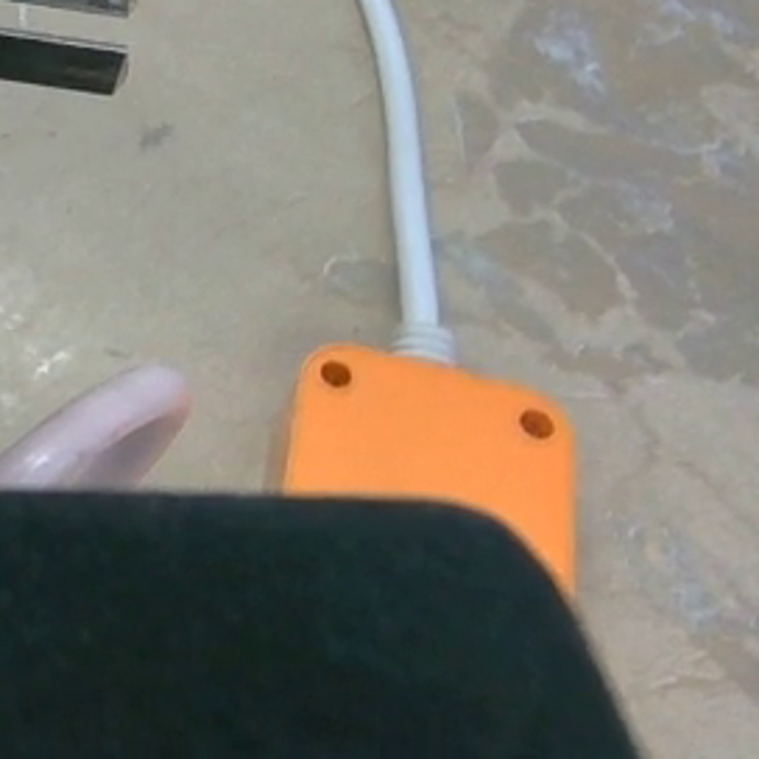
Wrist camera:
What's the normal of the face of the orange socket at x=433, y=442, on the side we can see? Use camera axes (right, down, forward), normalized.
(0.24, -0.37, -0.90)
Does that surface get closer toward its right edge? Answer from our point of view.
no
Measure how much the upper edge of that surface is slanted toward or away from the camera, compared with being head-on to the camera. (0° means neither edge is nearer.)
away by 20°
